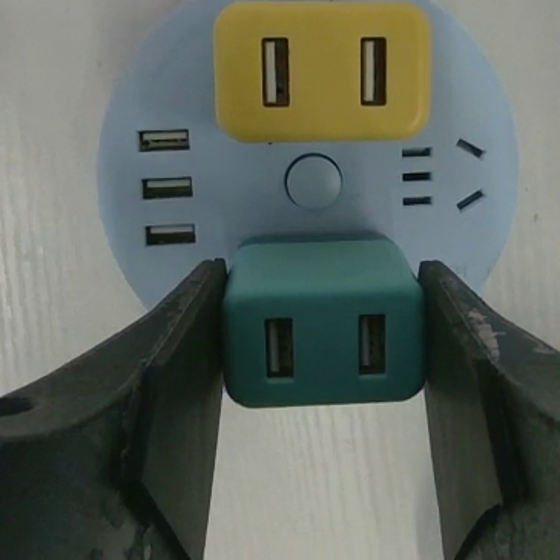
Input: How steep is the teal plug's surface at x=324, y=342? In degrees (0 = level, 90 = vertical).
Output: 12°
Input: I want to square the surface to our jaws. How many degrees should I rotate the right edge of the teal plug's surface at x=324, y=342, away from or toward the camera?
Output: turn it toward the camera by 6°
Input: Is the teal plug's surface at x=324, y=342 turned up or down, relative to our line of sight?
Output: down
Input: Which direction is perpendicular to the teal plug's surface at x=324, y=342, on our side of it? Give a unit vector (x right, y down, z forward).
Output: x=0.03, y=0.24, z=-0.97
